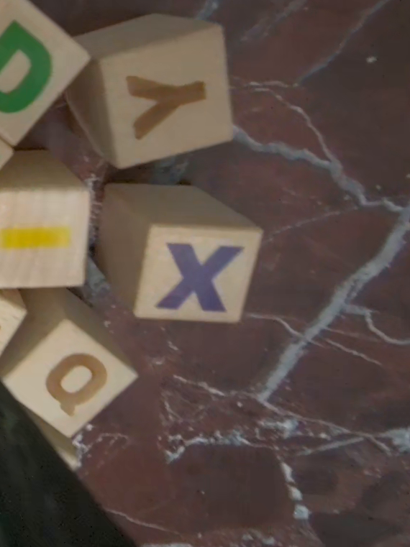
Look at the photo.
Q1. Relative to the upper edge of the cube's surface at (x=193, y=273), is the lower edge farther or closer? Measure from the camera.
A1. Farther.

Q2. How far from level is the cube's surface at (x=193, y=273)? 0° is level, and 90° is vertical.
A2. 0°.

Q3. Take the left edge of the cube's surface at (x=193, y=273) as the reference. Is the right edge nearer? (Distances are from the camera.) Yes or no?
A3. No.

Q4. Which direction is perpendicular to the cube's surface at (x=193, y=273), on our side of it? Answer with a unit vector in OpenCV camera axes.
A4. (0.49, 0.49, -0.72)

